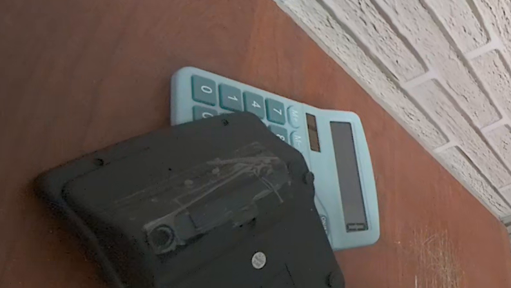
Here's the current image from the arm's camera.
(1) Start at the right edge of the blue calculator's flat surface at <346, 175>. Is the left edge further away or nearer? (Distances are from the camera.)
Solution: nearer
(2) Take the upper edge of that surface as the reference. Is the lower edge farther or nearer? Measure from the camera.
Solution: nearer
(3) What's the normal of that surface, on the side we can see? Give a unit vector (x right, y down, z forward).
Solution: [0.43, -0.42, -0.80]
